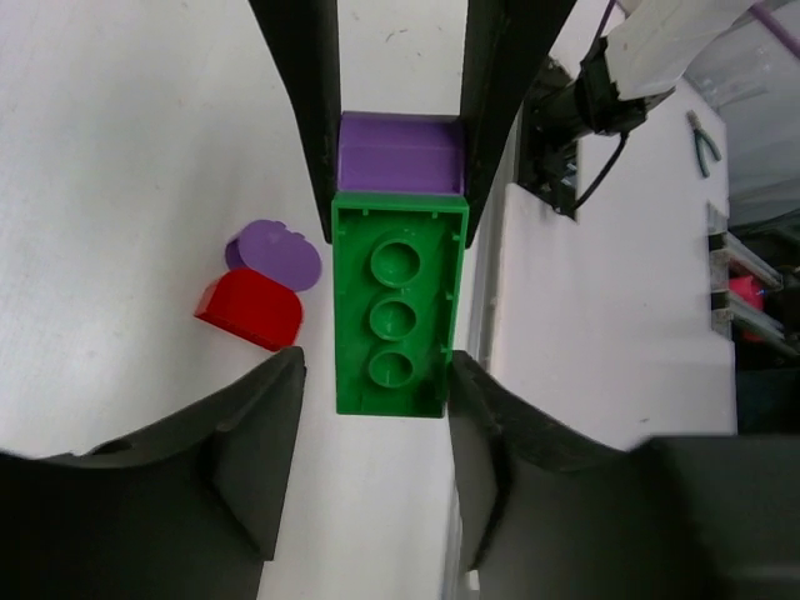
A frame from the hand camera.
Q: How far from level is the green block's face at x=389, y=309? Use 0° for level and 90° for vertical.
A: 48°
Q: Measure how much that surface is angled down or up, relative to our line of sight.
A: Down by 26°
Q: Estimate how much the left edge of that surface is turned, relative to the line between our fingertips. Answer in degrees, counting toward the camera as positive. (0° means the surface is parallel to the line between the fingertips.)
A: 0
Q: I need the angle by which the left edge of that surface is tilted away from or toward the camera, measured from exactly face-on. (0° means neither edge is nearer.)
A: 0°
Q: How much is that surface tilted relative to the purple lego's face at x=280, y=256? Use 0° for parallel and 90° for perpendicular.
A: 49°
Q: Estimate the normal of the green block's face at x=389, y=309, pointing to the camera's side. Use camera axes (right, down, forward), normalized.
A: x=0.01, y=0.43, z=-0.90
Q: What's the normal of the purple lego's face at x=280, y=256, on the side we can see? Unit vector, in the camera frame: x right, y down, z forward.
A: x=0.59, y=-0.16, z=-0.79
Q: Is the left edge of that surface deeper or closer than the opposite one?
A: Closer
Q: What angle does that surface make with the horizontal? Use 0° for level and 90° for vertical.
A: 1°
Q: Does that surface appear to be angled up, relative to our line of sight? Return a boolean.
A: True
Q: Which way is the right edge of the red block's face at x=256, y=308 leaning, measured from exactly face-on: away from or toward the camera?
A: Away from the camera
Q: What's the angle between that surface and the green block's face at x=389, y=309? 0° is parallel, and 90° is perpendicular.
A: 48°
